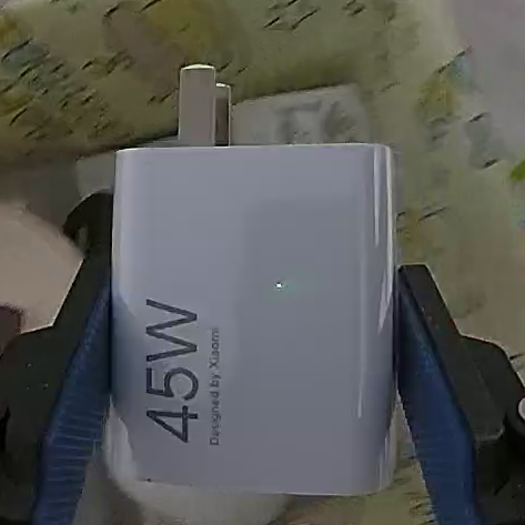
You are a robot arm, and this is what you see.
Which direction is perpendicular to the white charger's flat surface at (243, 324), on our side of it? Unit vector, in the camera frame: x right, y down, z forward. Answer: (-0.14, -0.04, -0.99)
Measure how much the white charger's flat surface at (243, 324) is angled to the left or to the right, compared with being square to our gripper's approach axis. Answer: 11 degrees to the left
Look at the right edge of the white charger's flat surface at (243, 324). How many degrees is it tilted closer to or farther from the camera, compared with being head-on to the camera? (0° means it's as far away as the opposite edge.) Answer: 9 degrees closer to the camera
